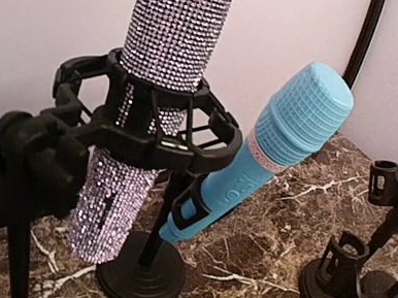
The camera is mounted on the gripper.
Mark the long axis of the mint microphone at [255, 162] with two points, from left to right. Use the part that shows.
[162, 238] and [341, 78]
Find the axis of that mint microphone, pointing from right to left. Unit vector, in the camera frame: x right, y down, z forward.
[-0.49, 0.53, 0.69]
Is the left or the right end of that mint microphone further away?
the left end
